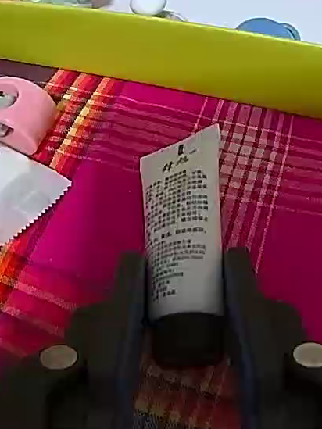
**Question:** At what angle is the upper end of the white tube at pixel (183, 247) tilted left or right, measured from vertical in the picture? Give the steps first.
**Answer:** Ends: upper (181, 124); lower (185, 370)
Result: left by 1 degree

